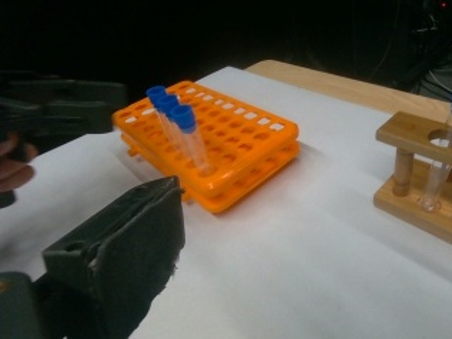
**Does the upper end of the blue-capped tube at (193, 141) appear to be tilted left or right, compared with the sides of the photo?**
left

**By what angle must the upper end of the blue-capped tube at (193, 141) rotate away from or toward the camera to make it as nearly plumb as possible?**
turn it away from the camera by 8°

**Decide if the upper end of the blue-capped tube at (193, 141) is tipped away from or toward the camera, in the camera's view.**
toward

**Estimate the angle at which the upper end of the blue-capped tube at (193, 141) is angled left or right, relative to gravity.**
right by 2°

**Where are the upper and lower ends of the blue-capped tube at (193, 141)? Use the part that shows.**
(179, 105) and (206, 175)

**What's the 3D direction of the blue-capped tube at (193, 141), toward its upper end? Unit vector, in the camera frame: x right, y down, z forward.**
(-0.21, -0.69, -0.69)

